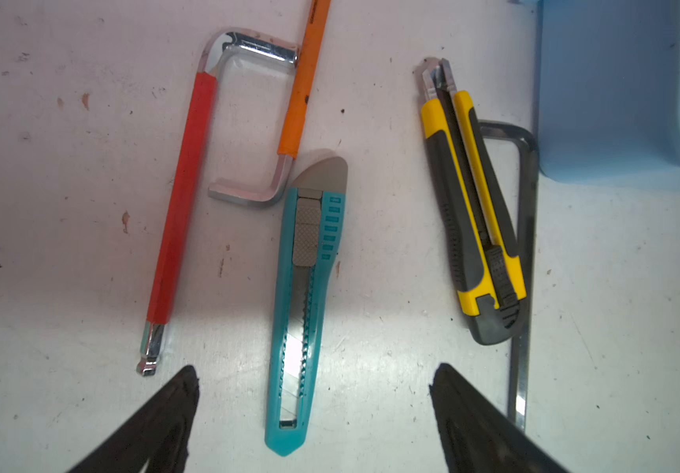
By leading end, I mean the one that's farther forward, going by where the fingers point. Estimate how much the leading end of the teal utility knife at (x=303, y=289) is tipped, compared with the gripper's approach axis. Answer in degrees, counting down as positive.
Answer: -68
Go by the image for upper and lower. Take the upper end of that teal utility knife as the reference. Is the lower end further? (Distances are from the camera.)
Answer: Yep.
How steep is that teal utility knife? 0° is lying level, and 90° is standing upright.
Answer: 4°.
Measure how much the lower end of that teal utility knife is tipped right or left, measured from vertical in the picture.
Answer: Left by 7°.
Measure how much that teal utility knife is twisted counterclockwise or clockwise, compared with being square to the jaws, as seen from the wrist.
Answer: Clockwise by 8°.
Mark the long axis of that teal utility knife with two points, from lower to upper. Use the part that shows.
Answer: (x=282, y=455) and (x=319, y=153)
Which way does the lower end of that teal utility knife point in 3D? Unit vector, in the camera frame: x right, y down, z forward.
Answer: (-0.14, 0.99, 0.07)
